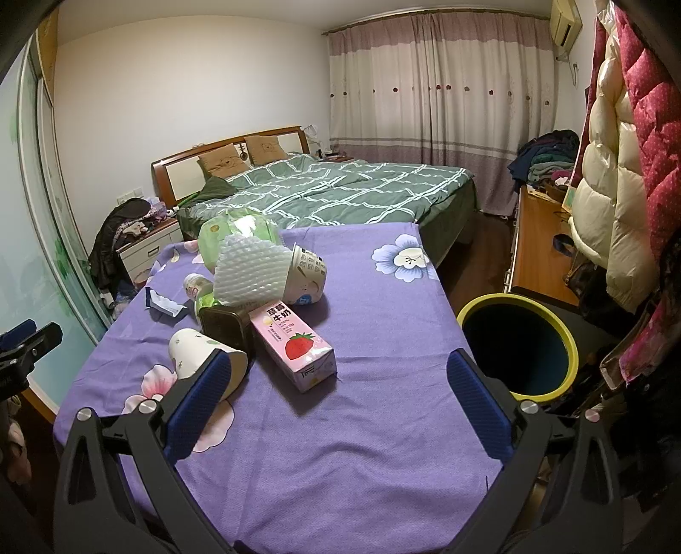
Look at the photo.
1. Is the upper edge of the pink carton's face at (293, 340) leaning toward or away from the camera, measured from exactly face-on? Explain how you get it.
Normal (right, down, forward): [-0.13, -0.83, -0.54]
Result: away
